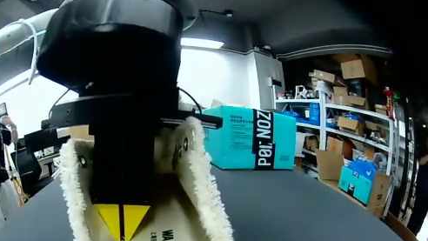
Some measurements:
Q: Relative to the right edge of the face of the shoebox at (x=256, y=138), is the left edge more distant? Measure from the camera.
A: no
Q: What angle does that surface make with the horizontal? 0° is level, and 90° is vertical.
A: 89°
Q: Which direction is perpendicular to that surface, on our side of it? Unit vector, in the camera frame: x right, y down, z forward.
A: [0.34, -0.01, -0.94]
